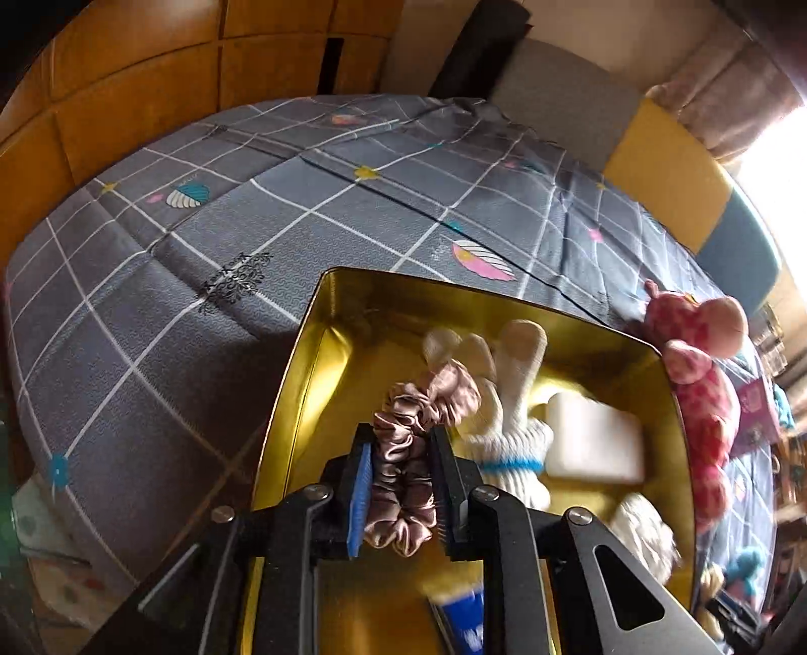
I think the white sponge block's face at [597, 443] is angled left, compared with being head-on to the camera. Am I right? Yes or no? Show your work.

Normal (right, down, forward): (0.23, -0.55, -0.80)
Result: no

